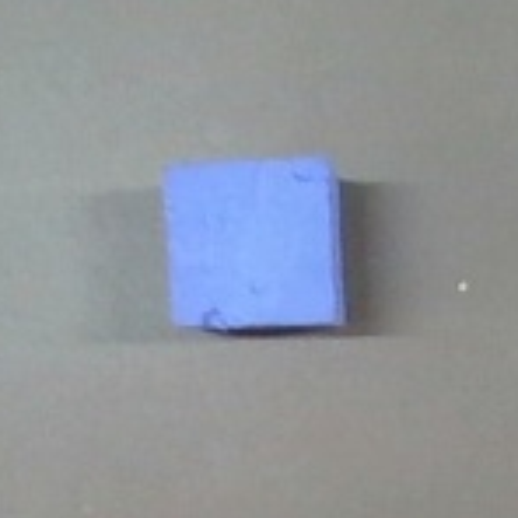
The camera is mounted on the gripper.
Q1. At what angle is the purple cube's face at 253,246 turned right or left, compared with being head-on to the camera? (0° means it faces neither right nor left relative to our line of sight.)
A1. 5° left

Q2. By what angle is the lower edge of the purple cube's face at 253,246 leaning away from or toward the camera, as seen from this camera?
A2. 7° toward

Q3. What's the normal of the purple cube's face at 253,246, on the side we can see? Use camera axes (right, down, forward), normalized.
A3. (-0.08, -0.10, -0.99)

